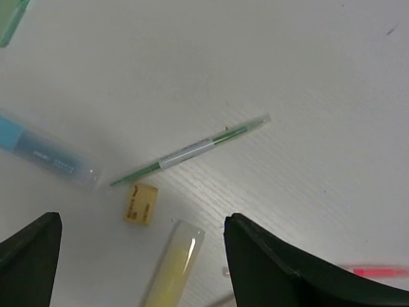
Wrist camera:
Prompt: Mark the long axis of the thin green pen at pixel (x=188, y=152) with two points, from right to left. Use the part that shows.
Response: (x=270, y=117) and (x=110, y=186)

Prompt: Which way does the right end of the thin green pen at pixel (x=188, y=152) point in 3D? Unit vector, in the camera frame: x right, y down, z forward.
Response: [0.91, -0.40, 0.14]

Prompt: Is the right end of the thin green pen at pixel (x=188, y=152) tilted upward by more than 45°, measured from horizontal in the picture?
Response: no

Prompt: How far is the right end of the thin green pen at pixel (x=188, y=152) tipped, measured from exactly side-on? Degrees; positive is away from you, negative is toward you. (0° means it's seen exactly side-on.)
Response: 6

